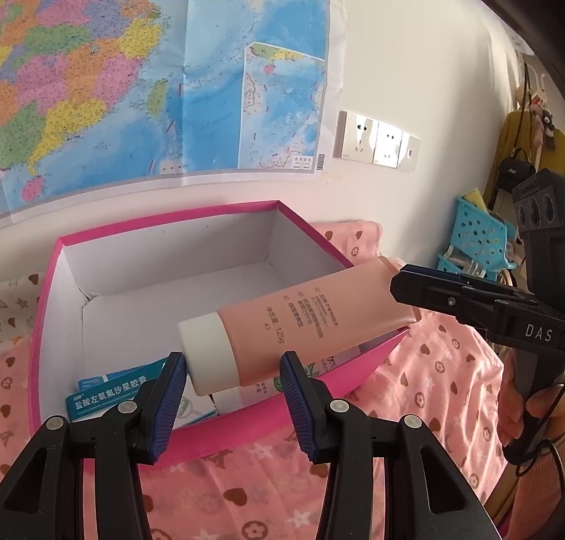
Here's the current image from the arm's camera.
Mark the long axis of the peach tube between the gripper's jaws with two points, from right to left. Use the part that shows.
<408, 281> and <185, 361>
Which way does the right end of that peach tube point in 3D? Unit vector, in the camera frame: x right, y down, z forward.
x=0.86, y=-0.22, z=0.45
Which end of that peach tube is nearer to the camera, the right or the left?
The left end.
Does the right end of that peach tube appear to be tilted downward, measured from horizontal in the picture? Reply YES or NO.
NO
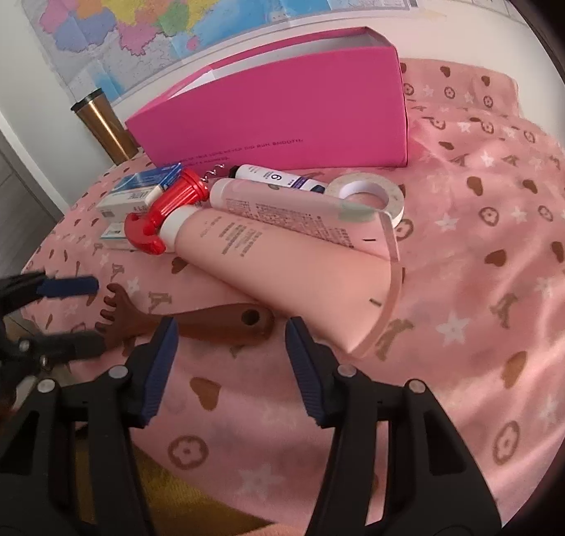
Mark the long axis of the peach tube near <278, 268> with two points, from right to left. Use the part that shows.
<389, 319> and <165, 218>
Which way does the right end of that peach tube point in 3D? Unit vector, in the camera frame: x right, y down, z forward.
x=0.86, y=0.38, z=-0.33
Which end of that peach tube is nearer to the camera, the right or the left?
The right end.
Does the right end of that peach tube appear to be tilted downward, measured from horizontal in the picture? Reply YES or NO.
YES
